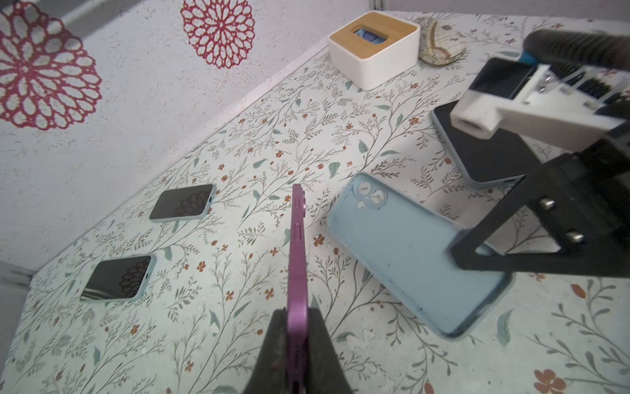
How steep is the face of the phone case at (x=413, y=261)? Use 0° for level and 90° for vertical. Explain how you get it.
Normal (right, down, forward): (-0.49, -0.30, -0.82)
Up: (-0.29, -0.56, -0.77)
Result: 19°
